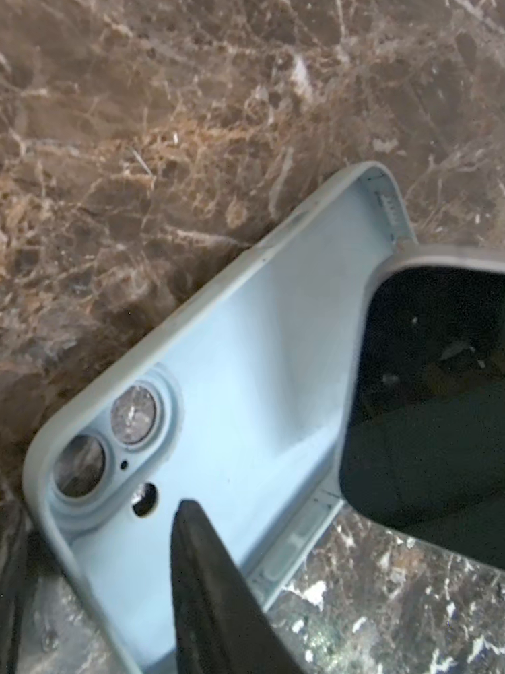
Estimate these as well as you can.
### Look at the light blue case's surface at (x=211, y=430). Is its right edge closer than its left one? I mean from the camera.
no

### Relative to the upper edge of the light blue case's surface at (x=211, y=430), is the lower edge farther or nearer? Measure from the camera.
farther

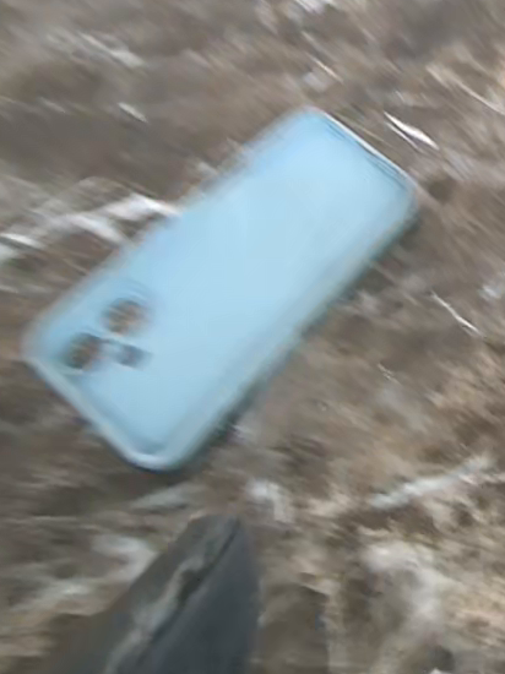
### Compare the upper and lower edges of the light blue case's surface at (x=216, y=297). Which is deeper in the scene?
upper

